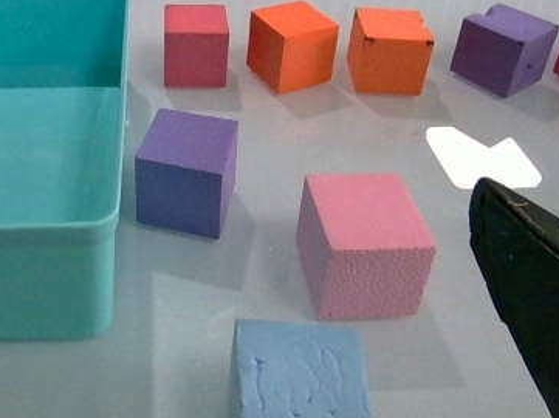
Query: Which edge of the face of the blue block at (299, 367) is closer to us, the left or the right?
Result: the left edge
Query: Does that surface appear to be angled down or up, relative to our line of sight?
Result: up
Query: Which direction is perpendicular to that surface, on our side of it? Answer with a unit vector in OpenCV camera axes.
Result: (0.09, -0.72, -0.68)
